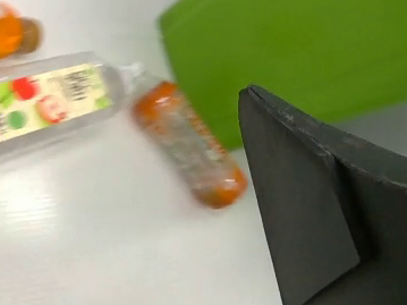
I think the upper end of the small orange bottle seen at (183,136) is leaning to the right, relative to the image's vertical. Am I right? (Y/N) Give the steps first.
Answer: Ends: upper (136,74); lower (233,201)
Result: N
